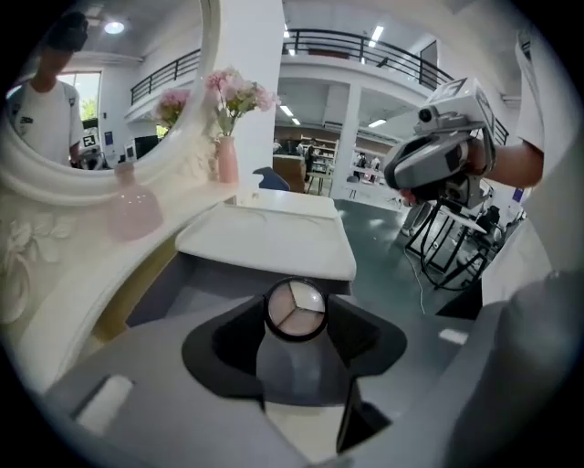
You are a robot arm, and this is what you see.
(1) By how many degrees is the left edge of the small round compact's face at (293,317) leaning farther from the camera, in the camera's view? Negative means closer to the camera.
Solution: 1
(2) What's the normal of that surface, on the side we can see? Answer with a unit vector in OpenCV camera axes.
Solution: [-0.02, -0.57, -0.82]
